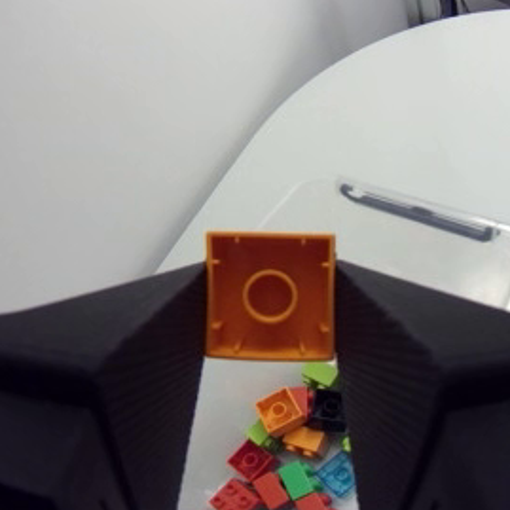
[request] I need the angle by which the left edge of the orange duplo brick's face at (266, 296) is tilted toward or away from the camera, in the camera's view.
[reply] away by 1 degree
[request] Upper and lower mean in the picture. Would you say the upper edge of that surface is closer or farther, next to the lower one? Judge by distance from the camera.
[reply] closer
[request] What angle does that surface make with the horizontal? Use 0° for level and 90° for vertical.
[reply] 48 degrees
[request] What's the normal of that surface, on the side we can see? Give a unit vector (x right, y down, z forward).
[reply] (-0.04, 0.11, -0.99)
